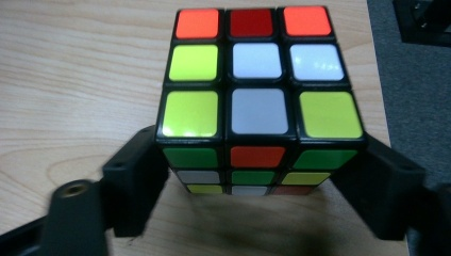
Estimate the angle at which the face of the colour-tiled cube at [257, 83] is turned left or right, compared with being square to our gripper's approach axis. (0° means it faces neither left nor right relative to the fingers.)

1° left

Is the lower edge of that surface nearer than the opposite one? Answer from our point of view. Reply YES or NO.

YES

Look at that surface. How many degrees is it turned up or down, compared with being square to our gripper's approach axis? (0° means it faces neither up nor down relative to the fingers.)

40° up

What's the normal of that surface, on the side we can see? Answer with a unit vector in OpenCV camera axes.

[-0.01, -0.38, -0.93]

